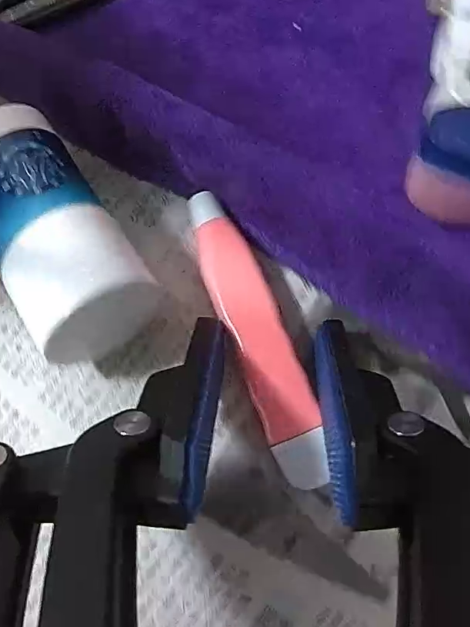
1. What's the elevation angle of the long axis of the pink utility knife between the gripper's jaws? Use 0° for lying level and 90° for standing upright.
3 degrees.
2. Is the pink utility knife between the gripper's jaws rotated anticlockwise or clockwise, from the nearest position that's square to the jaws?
Anticlockwise.
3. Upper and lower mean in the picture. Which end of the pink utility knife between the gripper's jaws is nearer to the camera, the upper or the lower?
The lower end.
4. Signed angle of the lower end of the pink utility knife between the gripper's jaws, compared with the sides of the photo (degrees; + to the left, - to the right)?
-22
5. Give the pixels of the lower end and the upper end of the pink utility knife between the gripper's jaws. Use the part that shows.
x=319, y=487 and x=201, y=192
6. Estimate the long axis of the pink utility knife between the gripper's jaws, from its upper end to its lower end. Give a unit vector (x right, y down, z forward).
[0.34, 0.90, -0.25]
